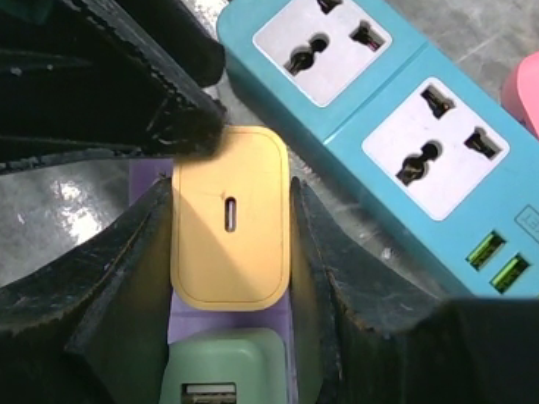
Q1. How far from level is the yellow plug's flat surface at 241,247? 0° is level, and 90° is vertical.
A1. 3°.

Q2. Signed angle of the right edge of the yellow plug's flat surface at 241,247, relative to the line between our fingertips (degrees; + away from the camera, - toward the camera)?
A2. 0

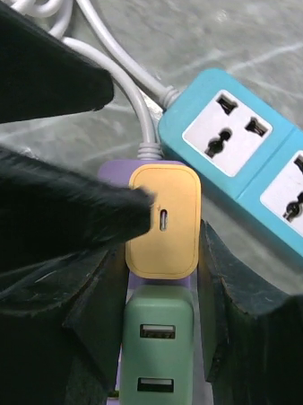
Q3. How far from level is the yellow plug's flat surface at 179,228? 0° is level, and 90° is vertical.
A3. 2°.

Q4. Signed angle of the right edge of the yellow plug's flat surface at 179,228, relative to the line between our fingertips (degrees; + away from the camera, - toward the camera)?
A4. 0

